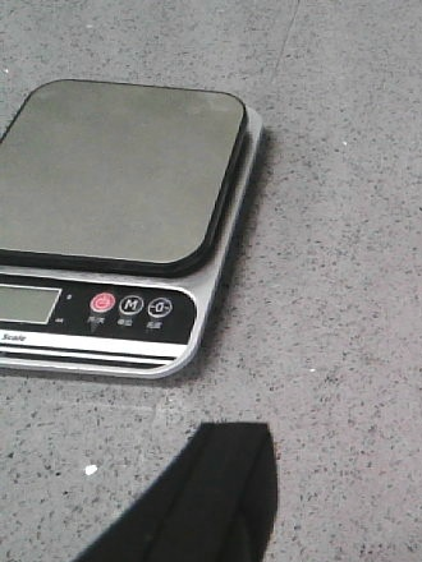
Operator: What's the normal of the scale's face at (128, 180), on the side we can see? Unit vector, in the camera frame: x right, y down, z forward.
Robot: x=-0.18, y=-0.59, z=-0.79
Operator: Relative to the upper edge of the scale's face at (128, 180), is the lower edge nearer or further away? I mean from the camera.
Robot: Nearer.
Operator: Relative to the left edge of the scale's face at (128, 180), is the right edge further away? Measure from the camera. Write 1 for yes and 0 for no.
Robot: 0
